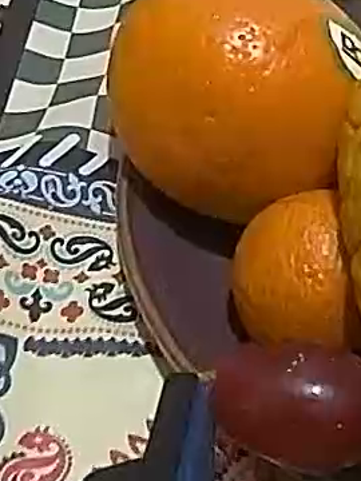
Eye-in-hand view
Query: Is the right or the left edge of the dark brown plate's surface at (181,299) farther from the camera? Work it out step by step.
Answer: Normal (right, down, forward): [0.42, -0.73, -0.54]
Result: Right
